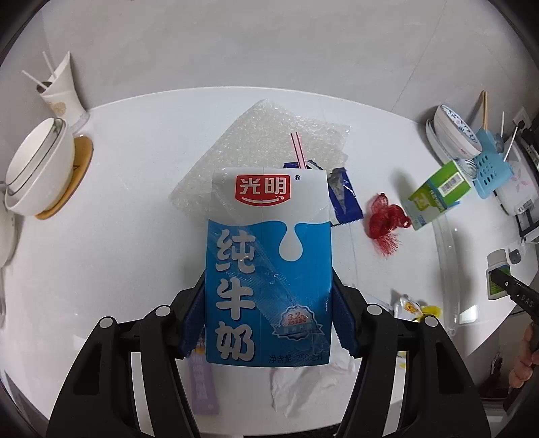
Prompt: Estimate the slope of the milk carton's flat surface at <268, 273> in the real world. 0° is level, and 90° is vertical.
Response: 10 degrees

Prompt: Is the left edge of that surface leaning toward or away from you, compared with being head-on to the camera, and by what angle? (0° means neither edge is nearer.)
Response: 0 degrees

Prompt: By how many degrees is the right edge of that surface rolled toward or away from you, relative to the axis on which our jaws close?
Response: toward me by 1 degree

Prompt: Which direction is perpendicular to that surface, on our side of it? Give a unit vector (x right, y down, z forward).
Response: (0.00, -0.28, -0.96)

